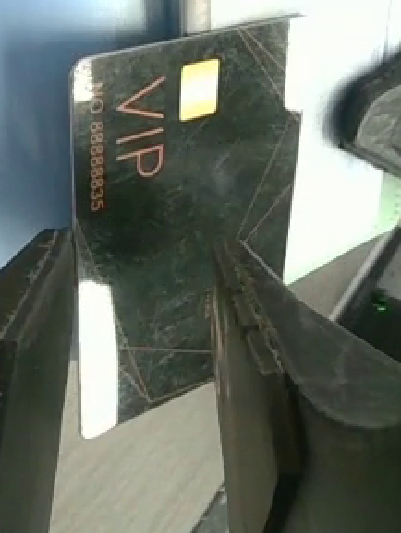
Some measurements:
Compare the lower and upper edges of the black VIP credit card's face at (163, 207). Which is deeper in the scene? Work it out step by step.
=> Normal (right, down, forward): [0.59, 0.43, -0.68]
Result: Lower.
